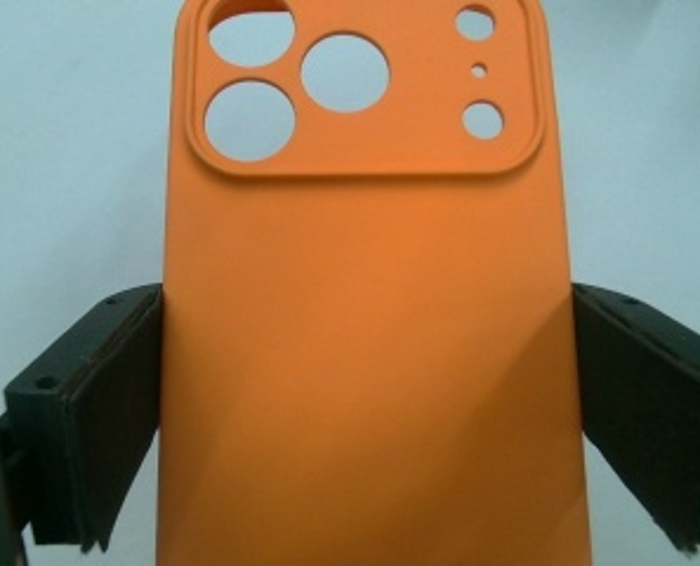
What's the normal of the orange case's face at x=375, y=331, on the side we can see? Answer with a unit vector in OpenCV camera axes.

x=0.07, y=-0.13, z=-0.99

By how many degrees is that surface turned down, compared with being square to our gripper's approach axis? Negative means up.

-25

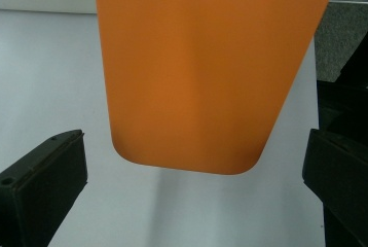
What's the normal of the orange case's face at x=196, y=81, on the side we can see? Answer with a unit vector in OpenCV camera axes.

x=-0.05, y=0.59, z=-0.80

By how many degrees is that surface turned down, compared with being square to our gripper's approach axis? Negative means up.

19

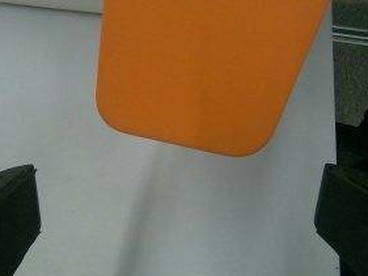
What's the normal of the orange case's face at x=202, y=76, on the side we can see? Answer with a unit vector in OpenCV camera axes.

x=-0.02, y=0.37, z=-0.93

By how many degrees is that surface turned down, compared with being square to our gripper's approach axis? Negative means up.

8

